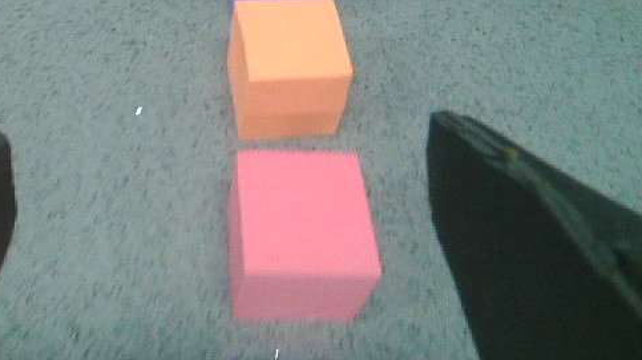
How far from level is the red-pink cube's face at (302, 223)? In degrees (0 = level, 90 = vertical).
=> 1 degree
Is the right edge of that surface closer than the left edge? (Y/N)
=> N
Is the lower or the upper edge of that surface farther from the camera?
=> The upper edge
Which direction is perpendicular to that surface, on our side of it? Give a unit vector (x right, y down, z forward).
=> [0.17, -0.47, -0.86]
